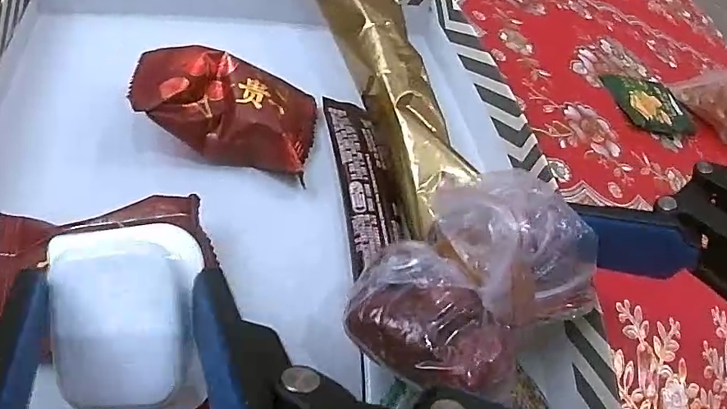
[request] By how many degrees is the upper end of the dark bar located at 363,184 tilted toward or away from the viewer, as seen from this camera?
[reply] Away by 38 degrees.
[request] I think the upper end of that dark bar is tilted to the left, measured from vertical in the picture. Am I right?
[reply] Yes.
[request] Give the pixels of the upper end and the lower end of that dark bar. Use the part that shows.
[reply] 340,94 and 380,275
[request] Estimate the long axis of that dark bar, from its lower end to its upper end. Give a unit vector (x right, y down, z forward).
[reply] [-0.18, -0.80, 0.57]
